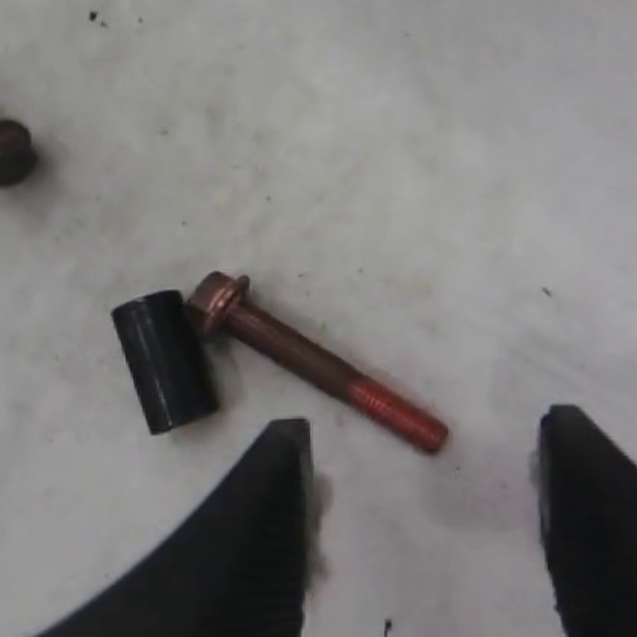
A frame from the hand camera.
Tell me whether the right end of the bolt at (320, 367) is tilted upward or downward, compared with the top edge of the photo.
down
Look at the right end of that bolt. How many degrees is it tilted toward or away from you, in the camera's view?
toward by 6 degrees
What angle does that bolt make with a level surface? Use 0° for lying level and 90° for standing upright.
3 degrees
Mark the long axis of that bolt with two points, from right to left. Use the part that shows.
(443, 444) and (196, 290)
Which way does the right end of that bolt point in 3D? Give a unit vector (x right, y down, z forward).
(0.84, 0.52, -0.13)
